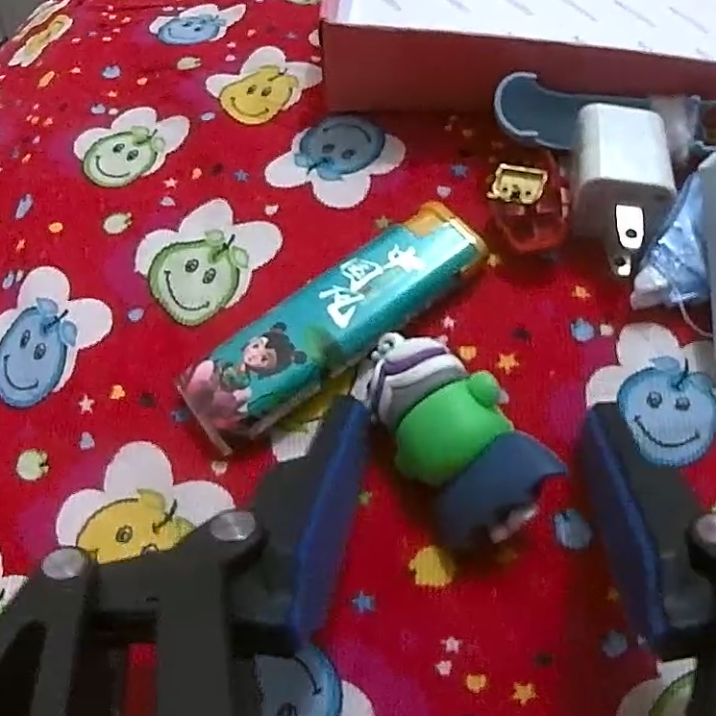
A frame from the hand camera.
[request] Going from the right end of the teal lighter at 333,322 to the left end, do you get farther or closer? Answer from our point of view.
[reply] closer
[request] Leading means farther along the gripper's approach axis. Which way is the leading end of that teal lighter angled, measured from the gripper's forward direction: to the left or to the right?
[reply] right
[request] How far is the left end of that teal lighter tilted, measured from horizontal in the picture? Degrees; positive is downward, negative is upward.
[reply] 36
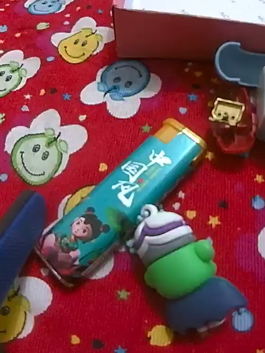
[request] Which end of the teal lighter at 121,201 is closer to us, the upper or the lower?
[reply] lower
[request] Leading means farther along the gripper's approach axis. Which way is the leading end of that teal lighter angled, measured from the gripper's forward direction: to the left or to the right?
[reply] right
